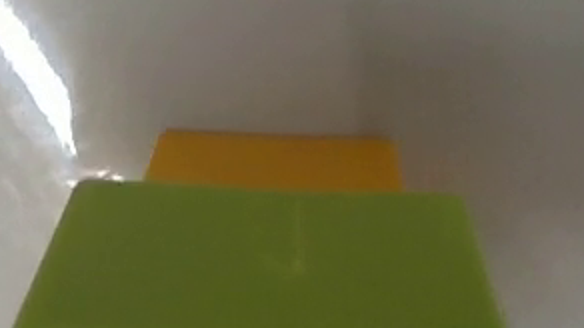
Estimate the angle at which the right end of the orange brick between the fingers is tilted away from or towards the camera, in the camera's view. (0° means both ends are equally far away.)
towards by 2°
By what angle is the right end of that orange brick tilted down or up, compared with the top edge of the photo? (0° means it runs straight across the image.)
down by 3°
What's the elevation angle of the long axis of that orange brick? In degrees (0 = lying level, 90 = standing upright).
2°
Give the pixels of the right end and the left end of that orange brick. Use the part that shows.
(401, 168) and (148, 154)
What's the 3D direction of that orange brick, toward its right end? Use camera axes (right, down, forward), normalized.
x=1.00, y=0.05, z=-0.01
